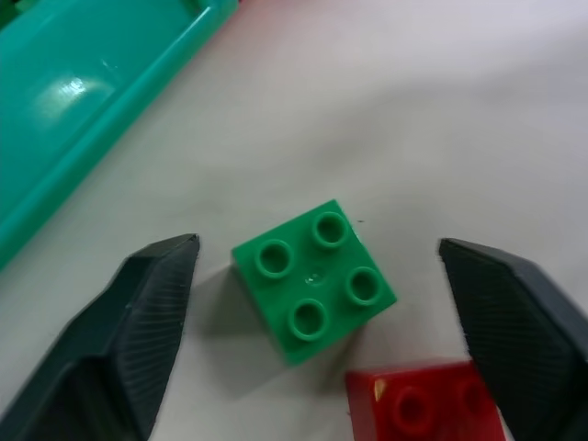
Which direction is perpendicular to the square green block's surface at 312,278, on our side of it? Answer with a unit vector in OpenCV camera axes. (0.06, -0.31, -0.95)
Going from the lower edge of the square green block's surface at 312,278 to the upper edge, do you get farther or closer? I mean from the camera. Farther.
